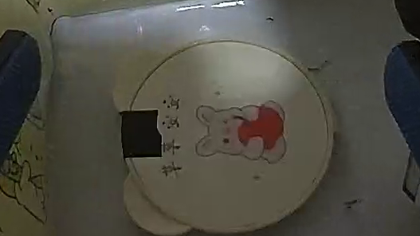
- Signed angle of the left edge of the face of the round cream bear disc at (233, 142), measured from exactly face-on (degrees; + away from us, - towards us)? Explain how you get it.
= Normal (right, down, forward): (0.01, -0.27, -0.96)
Result: -3
